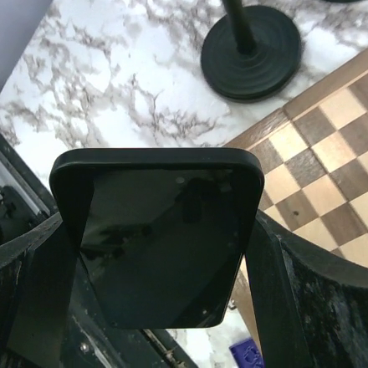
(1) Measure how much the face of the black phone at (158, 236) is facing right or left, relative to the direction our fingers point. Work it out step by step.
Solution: Normal (right, down, forward): [0.03, 0.71, -0.70]
Fingers: [-0.02, -0.79, 0.61]
Result: Right by 1°.
